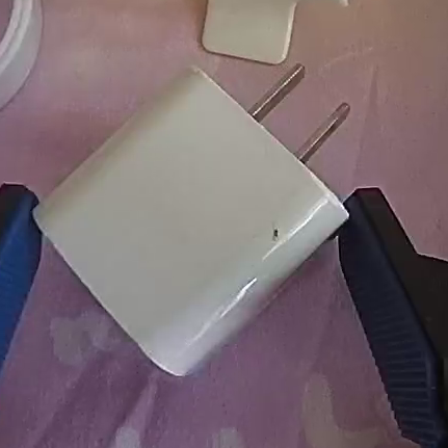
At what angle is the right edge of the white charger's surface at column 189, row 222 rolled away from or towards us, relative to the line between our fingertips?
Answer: towards us by 10 deg
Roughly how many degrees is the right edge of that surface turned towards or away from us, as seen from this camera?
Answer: towards us by 9 deg
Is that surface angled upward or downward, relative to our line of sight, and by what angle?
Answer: upward by 4 deg
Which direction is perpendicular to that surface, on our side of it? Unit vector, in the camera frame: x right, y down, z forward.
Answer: x=-0.10, y=-0.07, z=-0.99
